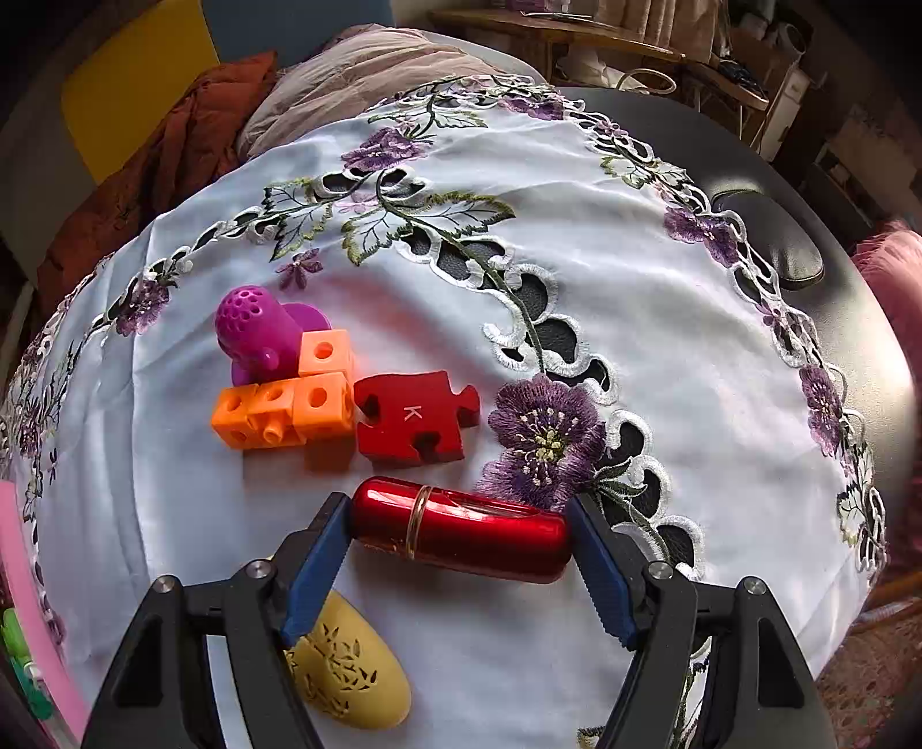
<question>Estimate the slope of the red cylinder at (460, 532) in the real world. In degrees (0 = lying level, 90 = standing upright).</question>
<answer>1 deg.</answer>
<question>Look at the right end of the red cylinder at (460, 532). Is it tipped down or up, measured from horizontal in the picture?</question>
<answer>Down.</answer>
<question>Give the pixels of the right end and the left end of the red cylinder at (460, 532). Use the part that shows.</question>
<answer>(570, 553) and (351, 503)</answer>
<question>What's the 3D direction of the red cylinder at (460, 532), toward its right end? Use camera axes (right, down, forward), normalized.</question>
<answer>[0.97, 0.19, -0.13]</answer>
